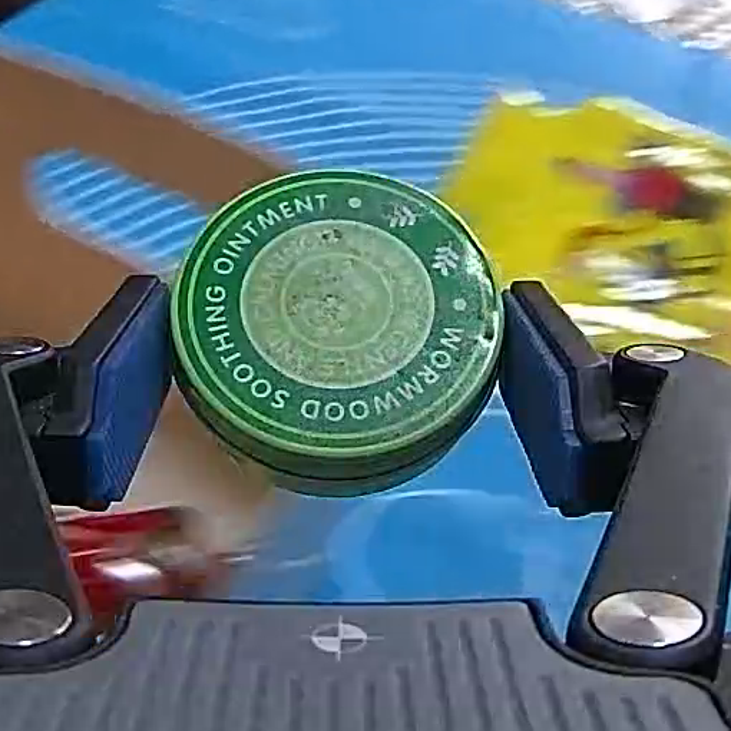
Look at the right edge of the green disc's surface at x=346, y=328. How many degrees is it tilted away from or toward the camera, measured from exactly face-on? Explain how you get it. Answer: Normal (right, down, forward): [0.00, -0.38, -0.93]
Result: toward the camera by 1°
